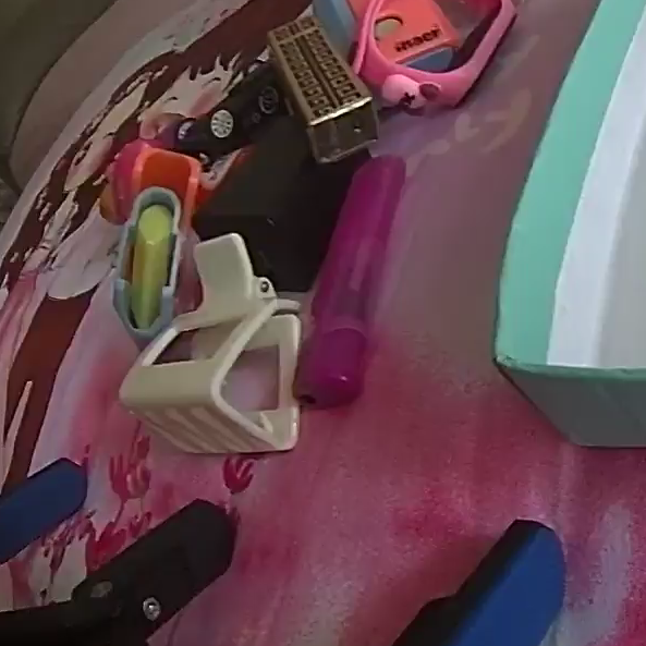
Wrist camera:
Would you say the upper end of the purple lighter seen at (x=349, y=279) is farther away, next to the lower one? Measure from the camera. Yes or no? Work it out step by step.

Ends: upper (x=384, y=152); lower (x=327, y=409)
Axis, lower to upper (right, down, forward): x=0.18, y=-0.80, z=0.57
Result: yes

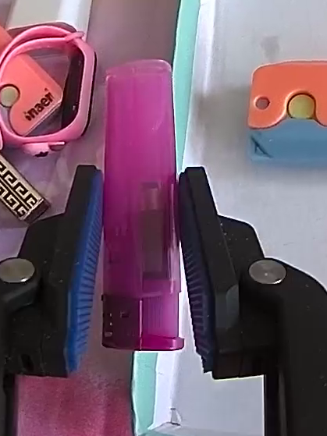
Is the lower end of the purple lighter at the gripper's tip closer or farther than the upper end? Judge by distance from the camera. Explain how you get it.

Ends: lower (x=144, y=350); upper (x=138, y=60)
Axis, upper to lower (right, down, forward): x=0.03, y=0.98, z=-0.19
Result: closer

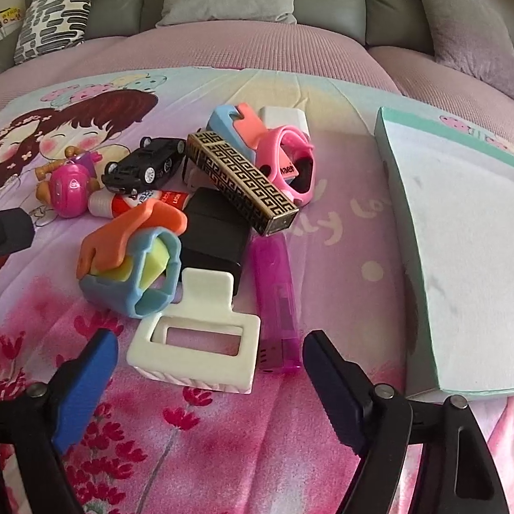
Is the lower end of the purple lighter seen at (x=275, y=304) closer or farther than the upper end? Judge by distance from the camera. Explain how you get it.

Ends: lower (x=281, y=373); upper (x=266, y=235)
Axis, upper to lower (right, down, forward): x=0.09, y=0.81, z=-0.58
Result: closer

